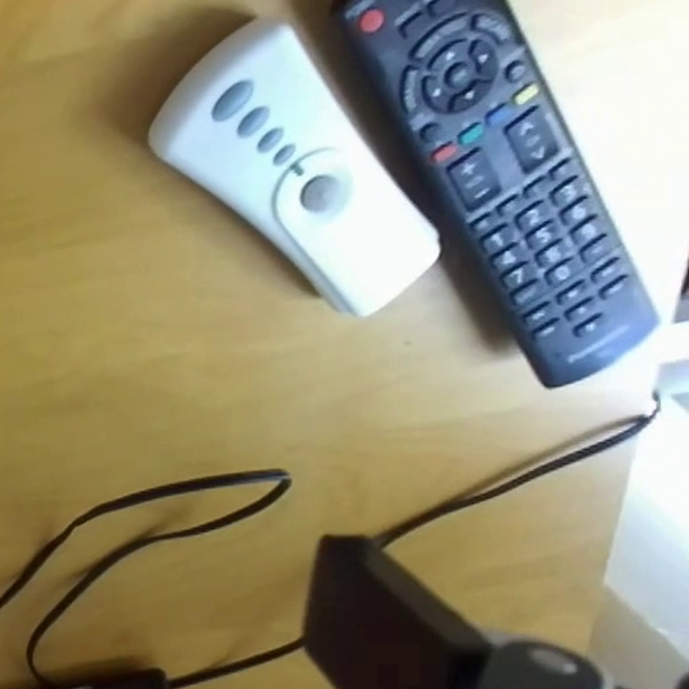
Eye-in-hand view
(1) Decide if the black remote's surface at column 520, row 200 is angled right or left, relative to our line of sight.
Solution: right
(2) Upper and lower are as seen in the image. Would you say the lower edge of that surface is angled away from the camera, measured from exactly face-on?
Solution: yes
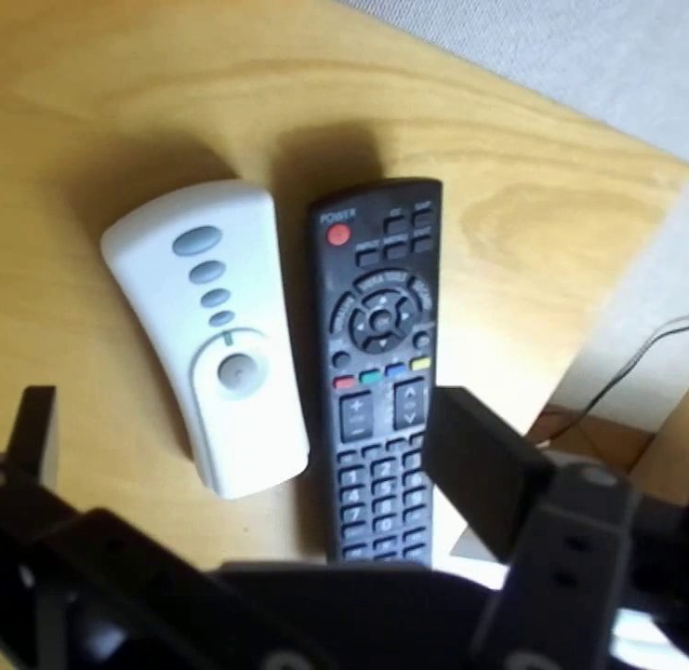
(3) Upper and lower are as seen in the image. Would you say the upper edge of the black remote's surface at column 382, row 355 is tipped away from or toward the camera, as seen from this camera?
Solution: toward the camera
